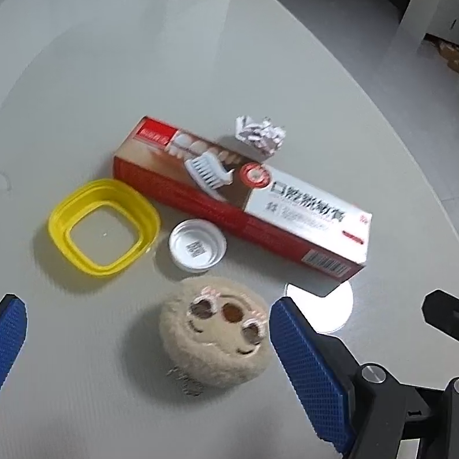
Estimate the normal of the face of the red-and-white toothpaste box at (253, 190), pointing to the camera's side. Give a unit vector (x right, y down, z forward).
x=0.24, y=-0.49, z=-0.84
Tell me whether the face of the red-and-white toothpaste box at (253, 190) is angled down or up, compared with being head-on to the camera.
up
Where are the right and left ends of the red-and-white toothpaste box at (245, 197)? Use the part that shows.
(369, 253) and (118, 144)
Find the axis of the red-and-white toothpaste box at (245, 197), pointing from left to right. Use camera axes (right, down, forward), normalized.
x=0.92, y=0.40, z=0.02
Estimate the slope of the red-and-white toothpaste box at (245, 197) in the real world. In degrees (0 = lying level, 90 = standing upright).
1 degree
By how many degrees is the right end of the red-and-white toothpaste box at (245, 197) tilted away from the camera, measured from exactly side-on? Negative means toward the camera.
2
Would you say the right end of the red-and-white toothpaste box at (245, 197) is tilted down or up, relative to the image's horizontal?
down
